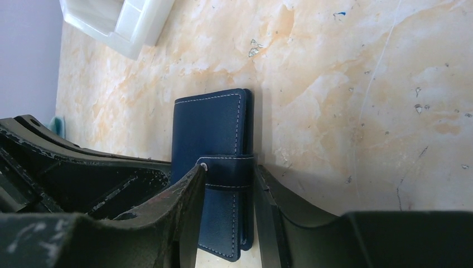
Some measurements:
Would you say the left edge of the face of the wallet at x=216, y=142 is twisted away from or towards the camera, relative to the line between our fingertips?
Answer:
away
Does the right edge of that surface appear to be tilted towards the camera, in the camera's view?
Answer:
yep
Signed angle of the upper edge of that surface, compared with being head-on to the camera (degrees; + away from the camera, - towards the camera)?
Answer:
6
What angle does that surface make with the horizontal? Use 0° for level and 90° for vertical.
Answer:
3°
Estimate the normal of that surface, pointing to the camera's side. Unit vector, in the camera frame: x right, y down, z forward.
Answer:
[-0.65, -0.10, -0.75]
